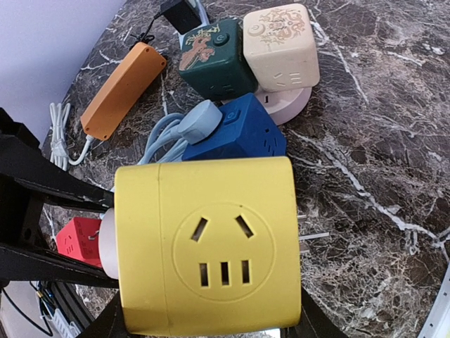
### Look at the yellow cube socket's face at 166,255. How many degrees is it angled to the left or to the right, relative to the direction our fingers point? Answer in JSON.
{"direction": "right", "degrees": 3}

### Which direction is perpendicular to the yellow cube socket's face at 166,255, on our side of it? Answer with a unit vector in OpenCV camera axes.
[0.05, -0.21, -0.98]

